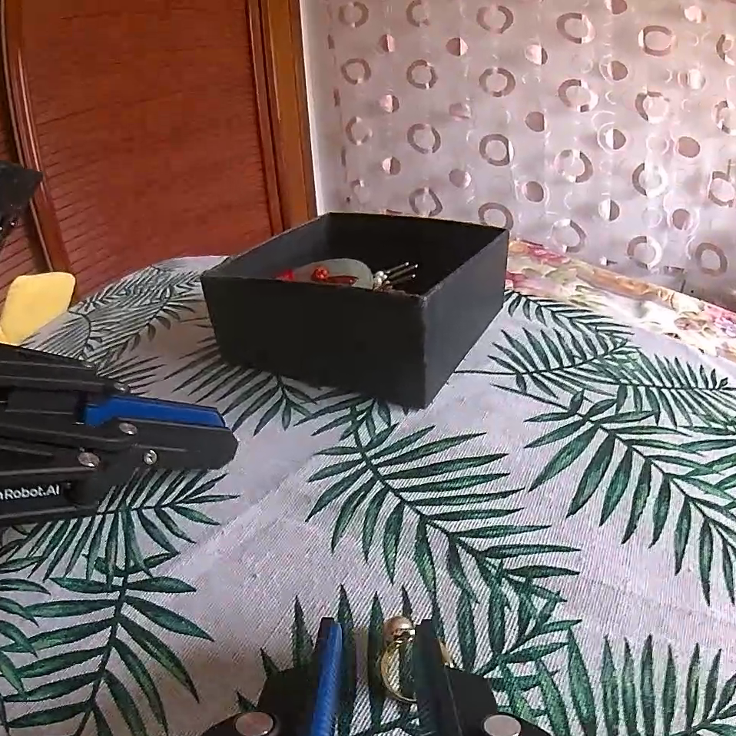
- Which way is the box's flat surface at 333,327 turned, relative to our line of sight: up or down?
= down
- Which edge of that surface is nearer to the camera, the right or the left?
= right
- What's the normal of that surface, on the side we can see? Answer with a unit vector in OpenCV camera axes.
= x=-0.49, y=0.50, z=-0.72
